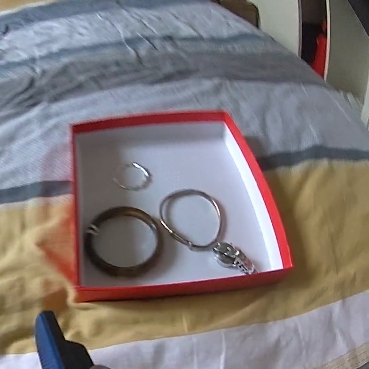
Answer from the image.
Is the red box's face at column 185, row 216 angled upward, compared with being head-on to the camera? Yes.
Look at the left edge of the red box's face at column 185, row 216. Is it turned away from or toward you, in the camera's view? Toward.
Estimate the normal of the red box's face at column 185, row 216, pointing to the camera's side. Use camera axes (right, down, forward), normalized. x=0.16, y=-0.65, z=-0.74
